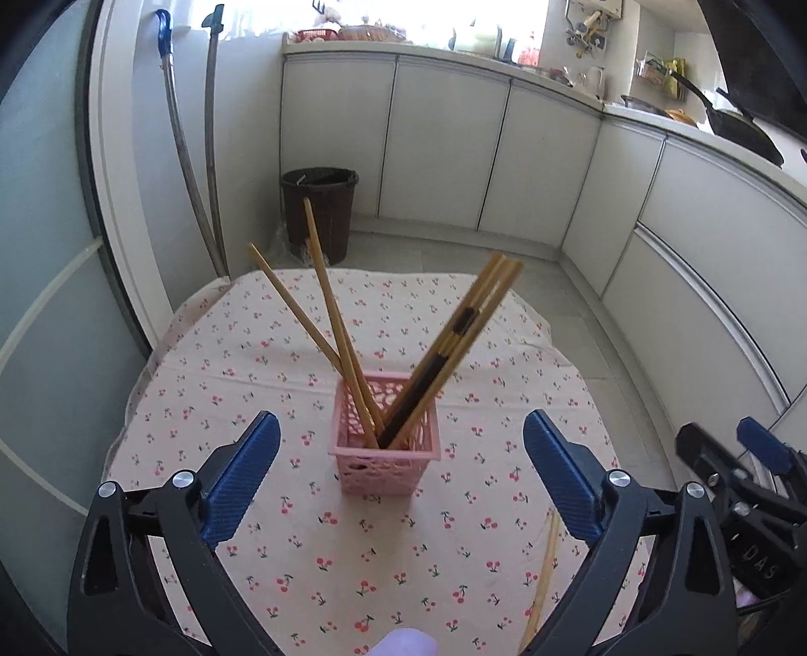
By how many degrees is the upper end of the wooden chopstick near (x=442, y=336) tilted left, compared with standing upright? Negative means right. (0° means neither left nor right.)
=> -22
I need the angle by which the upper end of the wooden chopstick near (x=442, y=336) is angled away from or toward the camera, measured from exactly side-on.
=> 7 degrees toward the camera
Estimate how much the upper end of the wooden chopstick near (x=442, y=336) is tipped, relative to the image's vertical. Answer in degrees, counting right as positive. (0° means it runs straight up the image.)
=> 34
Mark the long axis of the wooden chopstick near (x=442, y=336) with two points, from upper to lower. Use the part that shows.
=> (x=499, y=251) and (x=383, y=420)
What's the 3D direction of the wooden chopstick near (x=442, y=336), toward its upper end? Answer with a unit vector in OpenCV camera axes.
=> (0.55, -0.82, -0.16)
